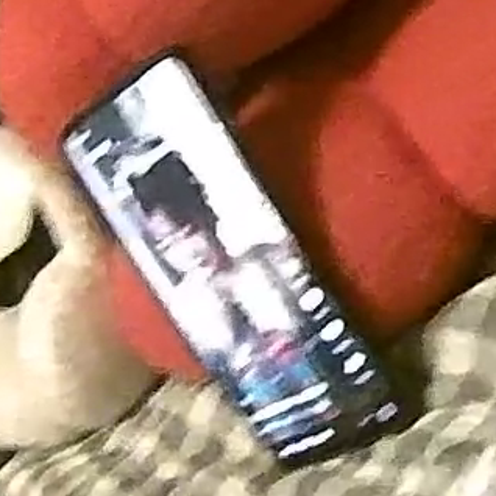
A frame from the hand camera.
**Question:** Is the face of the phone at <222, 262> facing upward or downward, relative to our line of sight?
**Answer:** Downward

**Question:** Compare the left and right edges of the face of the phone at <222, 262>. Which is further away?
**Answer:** The left edge

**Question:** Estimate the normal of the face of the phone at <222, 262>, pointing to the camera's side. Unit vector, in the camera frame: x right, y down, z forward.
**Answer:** (-0.48, 0.36, -0.80)

